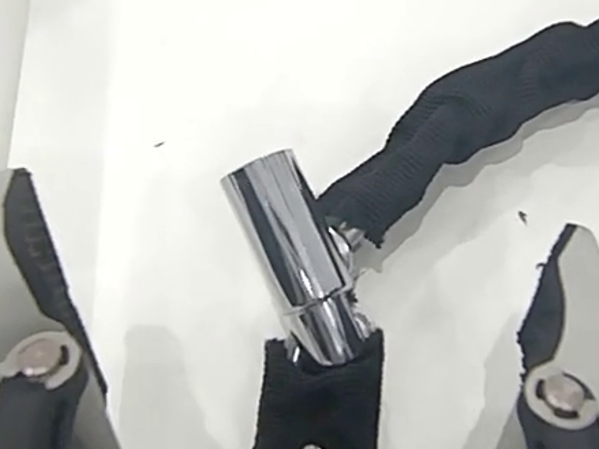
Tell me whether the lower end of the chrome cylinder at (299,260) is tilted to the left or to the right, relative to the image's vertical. right
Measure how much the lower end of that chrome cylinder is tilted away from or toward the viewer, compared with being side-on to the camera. 0°
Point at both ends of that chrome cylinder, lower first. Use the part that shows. (344,363) and (256,159)
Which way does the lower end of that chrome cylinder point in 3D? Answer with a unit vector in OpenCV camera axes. [0.40, 0.92, -0.05]
